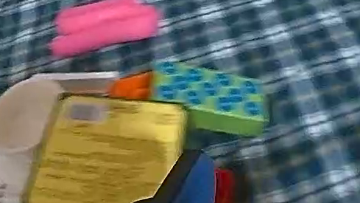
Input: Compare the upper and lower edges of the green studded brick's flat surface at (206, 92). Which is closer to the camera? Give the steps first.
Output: Normal (right, down, forward): x=0.22, y=-0.62, z=-0.75
Result: The lower edge
